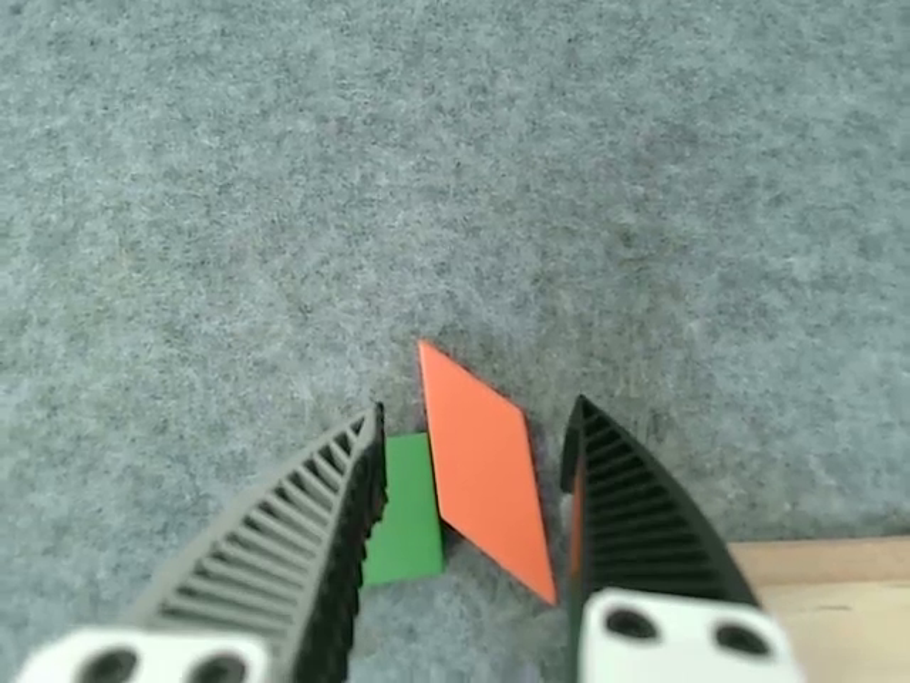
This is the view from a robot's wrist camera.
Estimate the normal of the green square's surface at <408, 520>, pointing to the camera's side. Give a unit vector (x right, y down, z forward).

(-0.01, -0.26, -0.96)

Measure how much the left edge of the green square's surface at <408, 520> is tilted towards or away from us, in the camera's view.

Away from us by 5°.

